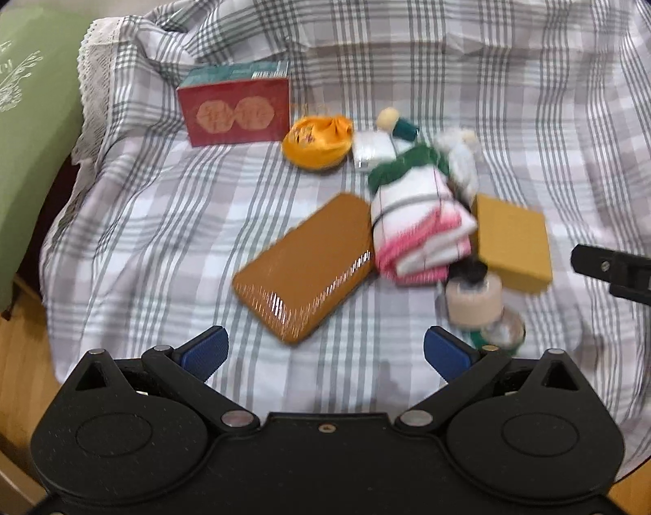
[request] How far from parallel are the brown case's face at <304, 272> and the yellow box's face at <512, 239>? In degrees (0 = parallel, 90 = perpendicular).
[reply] 3 deg
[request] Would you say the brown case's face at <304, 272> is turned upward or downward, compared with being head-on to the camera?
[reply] up
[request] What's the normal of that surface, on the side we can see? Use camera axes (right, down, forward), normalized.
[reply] x=0.03, y=-0.51, z=-0.86
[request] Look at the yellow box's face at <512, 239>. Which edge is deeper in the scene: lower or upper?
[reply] upper
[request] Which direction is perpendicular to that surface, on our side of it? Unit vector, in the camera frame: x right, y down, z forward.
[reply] x=-0.02, y=-0.52, z=-0.86
